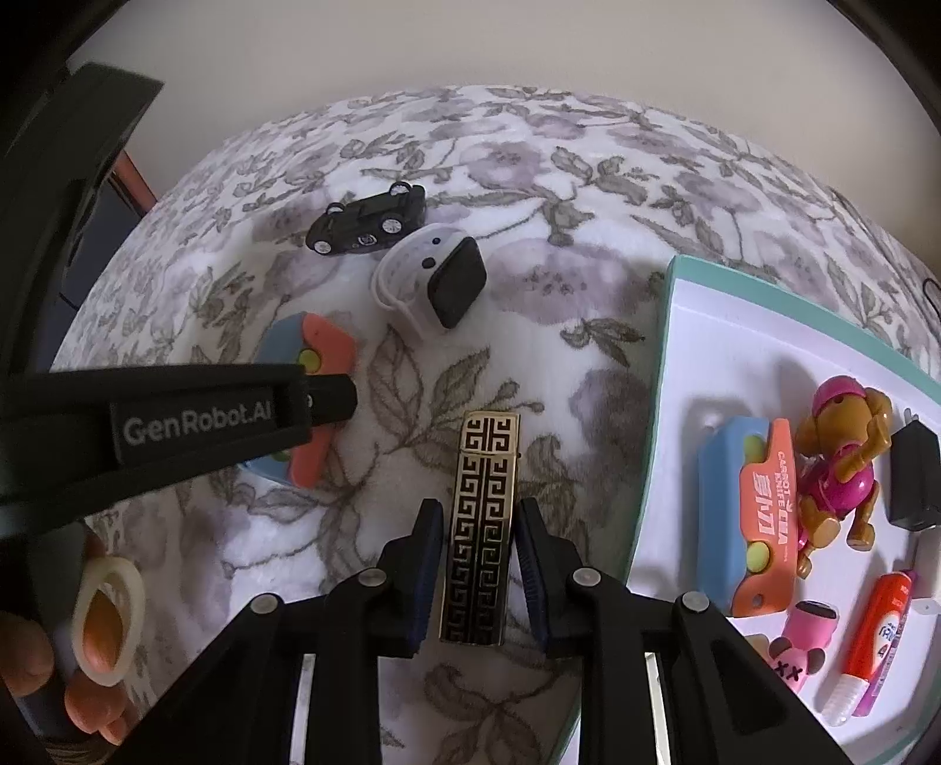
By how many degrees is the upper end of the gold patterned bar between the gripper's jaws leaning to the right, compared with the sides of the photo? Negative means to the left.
6
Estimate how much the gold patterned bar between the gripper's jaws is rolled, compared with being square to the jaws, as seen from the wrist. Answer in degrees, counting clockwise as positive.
8
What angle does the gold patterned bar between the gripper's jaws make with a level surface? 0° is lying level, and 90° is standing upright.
3 degrees.
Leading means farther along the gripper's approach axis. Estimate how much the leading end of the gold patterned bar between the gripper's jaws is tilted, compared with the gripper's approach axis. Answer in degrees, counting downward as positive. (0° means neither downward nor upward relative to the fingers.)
-52
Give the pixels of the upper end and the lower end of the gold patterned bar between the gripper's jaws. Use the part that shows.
column 495, row 411 and column 469, row 644
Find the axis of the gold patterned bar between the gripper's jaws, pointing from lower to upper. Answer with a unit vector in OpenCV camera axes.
[0.12, -0.87, 0.47]
